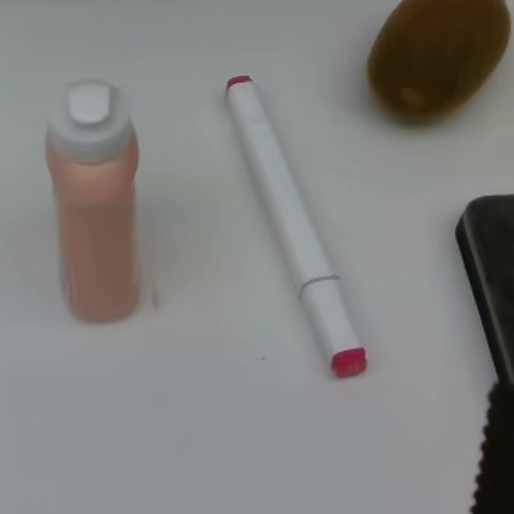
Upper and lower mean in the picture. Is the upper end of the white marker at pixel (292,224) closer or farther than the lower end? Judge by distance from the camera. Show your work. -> Ends: upper (235,77); lower (352,376)
Axis, lower to upper (right, down, forward): x=-0.29, y=-0.83, z=0.48
Result: farther
